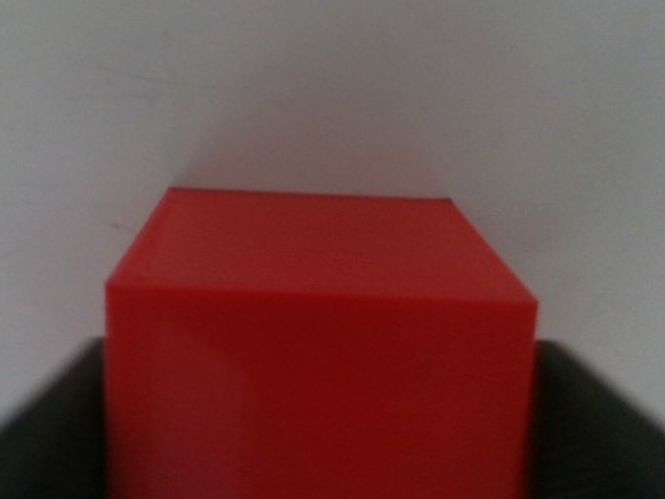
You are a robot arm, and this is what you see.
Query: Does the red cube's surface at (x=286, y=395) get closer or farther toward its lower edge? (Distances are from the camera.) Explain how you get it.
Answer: Normal (right, down, forward): x=0.11, y=0.27, z=-0.96
Result: Farther.
